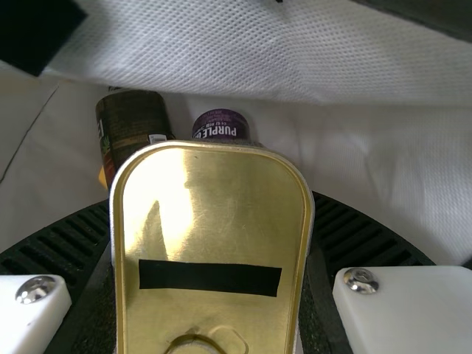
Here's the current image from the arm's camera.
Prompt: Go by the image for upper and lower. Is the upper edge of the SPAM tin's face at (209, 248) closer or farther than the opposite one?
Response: closer

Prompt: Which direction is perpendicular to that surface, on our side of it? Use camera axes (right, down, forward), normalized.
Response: x=0.04, y=0.14, z=-0.99

